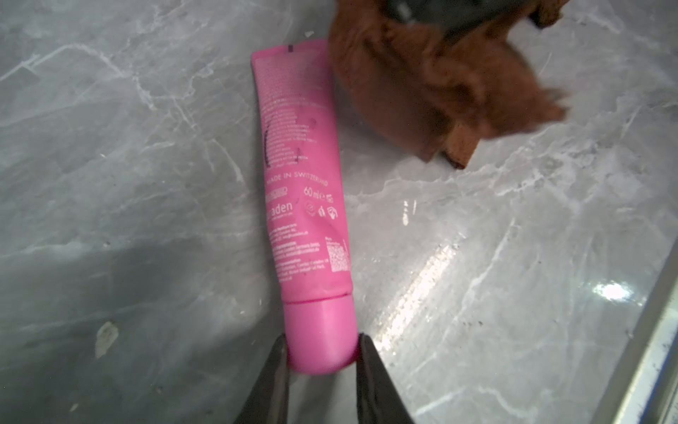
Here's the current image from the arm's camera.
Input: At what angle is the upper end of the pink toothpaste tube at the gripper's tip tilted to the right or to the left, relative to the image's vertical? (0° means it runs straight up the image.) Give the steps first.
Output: Ends: upper [286, 42]; lower [324, 374]
Result: left by 7°
